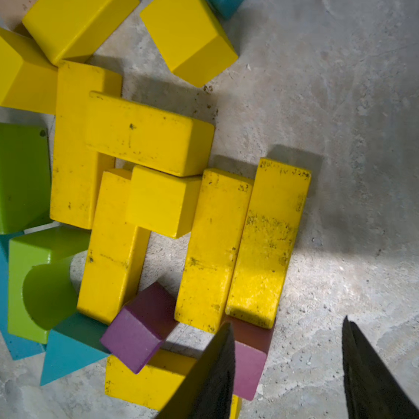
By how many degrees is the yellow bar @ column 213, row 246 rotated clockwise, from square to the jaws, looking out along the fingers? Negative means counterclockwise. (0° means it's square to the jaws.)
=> 16
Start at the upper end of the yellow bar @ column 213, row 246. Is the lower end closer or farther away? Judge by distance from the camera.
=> farther away
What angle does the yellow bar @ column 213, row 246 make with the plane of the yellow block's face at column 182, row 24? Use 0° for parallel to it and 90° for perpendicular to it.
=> 1 deg
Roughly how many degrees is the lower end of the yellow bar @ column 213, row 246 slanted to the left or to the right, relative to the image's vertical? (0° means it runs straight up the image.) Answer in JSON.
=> {"direction": "left", "degrees": 13}
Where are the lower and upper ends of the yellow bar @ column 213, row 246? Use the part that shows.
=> column 193, row 330 and column 230, row 172
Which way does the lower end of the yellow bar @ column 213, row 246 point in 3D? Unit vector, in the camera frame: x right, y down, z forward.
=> [-0.21, 0.94, 0.28]
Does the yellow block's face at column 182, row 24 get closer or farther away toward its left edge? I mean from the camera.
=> farther away
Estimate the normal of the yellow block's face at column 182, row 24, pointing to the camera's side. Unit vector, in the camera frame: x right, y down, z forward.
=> [-0.34, 0.18, -0.92]
